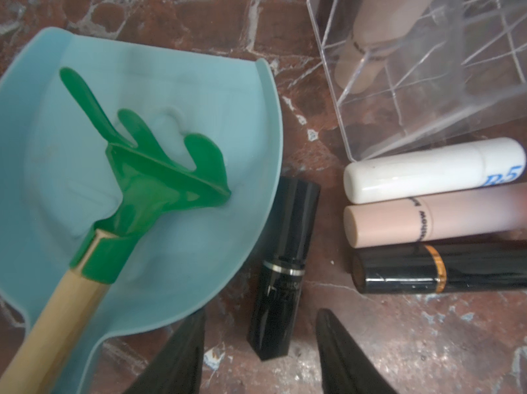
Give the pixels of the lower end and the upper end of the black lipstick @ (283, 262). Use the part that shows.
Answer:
(264, 361) and (300, 179)
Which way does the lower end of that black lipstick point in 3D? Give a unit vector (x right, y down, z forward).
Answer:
[-0.22, 0.97, -0.10]
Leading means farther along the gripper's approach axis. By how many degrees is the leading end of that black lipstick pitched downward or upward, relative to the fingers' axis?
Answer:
up by 57 degrees
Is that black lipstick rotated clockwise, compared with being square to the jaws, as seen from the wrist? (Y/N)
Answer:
Y
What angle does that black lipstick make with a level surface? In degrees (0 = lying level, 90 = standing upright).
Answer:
4 degrees
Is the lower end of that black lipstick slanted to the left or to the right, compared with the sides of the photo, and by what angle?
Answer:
left by 11 degrees
